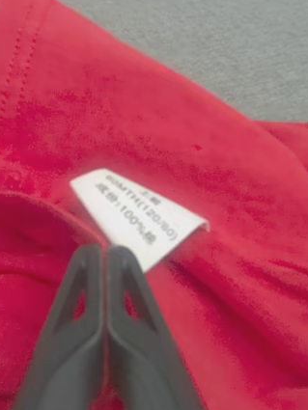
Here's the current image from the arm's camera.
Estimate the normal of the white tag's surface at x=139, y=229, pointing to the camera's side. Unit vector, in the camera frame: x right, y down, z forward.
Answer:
(0.14, -0.79, -0.59)
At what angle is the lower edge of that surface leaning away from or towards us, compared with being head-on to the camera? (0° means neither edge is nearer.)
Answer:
Towards by 50 degrees
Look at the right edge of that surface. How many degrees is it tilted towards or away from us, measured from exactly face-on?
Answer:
Away by 11 degrees
